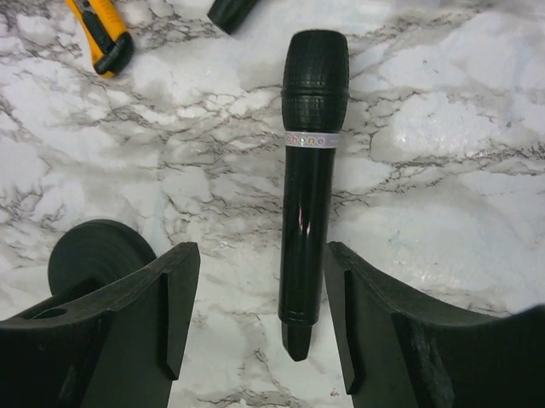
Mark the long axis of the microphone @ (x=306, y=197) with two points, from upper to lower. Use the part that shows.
(x=317, y=30) and (x=294, y=360)

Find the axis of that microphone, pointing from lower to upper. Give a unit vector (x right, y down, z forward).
x=0.04, y=-0.97, z=-0.25

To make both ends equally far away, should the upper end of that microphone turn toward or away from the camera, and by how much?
turn it away from the camera by 16 degrees

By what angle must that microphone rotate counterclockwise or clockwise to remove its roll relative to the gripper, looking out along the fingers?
turn it counterclockwise by 4 degrees

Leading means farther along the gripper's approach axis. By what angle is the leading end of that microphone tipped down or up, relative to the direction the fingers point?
up by 55 degrees

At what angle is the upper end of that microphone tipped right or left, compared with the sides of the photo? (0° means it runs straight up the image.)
right by 4 degrees

